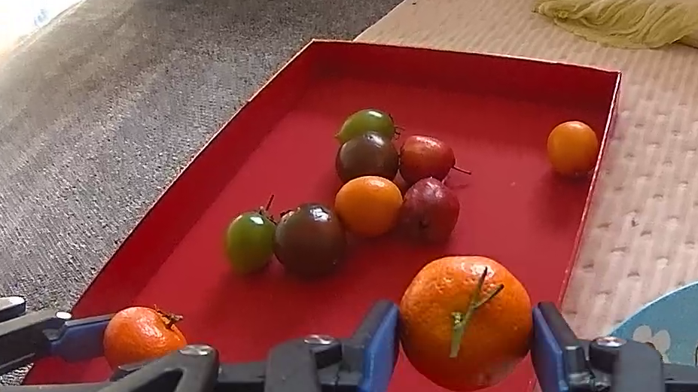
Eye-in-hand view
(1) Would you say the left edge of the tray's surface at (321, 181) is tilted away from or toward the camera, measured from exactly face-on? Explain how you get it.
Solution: Normal (right, down, forward): x=-0.24, y=-0.69, z=-0.68
Result: away
